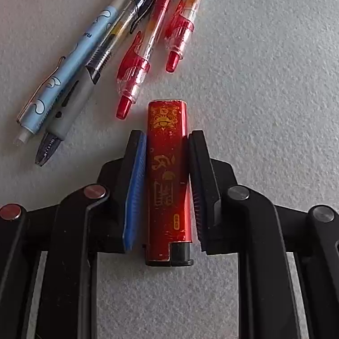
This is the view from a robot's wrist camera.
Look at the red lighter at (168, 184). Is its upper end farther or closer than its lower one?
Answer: Farther.
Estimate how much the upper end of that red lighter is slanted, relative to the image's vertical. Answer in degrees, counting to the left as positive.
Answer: 2
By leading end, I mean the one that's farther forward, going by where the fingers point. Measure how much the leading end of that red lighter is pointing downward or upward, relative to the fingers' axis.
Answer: Up by 44°.
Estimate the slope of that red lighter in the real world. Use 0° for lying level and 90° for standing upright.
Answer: 1°.
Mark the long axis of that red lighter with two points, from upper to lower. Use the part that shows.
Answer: (166, 100) and (170, 266)
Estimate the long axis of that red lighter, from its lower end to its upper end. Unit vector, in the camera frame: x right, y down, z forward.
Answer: x=-0.03, y=-0.98, z=0.18
